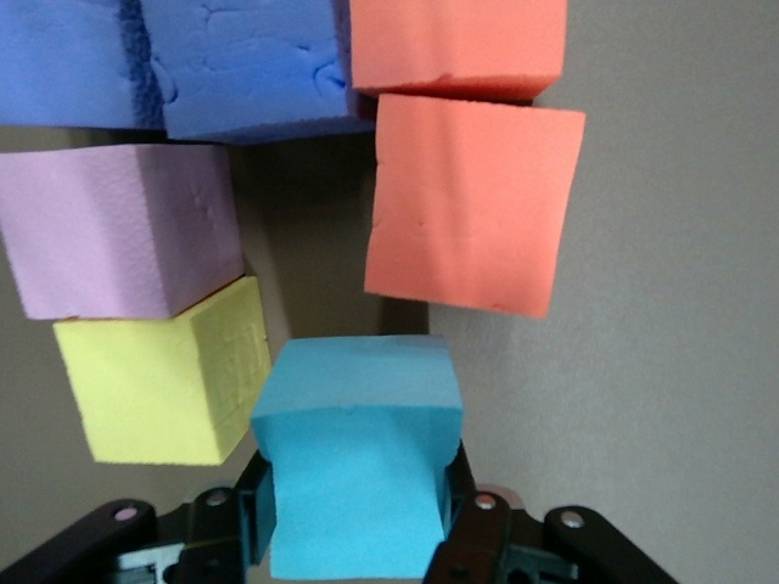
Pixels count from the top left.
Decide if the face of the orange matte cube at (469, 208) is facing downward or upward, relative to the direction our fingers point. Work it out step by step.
Normal (right, down, forward): [-0.14, 0.27, -0.95]
Fingers: [0.01, -0.08, 1.00]
Result: down
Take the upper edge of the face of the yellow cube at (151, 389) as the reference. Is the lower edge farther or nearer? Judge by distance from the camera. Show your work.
Normal (right, down, forward): [-0.13, 0.29, -0.95]
Result: farther
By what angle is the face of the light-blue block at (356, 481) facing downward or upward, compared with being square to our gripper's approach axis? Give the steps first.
Normal (right, down, forward): [-0.02, 0.26, -0.96]
Fingers: [0.01, -0.08, 1.00]
Result: down by 11 degrees
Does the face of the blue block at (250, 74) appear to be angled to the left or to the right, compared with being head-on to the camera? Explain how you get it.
Normal (right, down, forward): [-0.16, 0.27, -0.95]
Result: left
